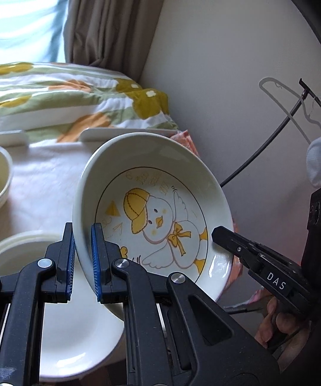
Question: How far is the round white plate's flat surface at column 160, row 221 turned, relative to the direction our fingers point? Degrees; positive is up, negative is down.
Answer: 38

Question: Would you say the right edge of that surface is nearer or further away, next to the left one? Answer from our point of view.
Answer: further away

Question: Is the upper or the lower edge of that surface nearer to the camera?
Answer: lower

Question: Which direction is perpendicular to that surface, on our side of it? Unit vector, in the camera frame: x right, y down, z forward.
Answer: x=0.58, y=-0.32, z=-0.75

